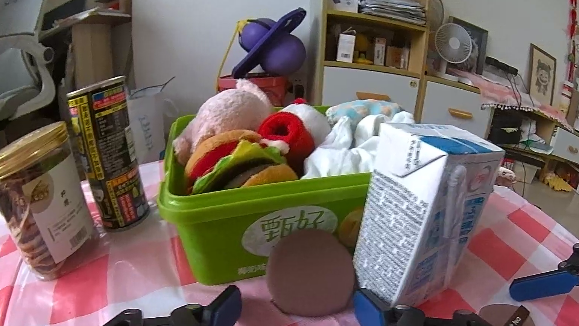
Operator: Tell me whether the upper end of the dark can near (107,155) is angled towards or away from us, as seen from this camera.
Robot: towards
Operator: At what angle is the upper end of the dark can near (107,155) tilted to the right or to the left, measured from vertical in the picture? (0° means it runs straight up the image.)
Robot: 12° left
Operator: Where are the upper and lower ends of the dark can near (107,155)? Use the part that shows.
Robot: (96,82) and (128,227)
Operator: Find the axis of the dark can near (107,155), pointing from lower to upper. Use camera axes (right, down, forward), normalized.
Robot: x=0.02, y=-0.93, z=-0.37
